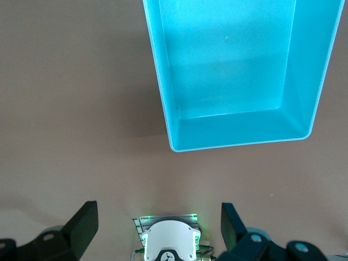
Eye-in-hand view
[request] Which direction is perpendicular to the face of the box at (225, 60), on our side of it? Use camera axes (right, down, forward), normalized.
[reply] x=-0.02, y=0.53, z=-0.85
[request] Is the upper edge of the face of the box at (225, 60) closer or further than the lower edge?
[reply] closer
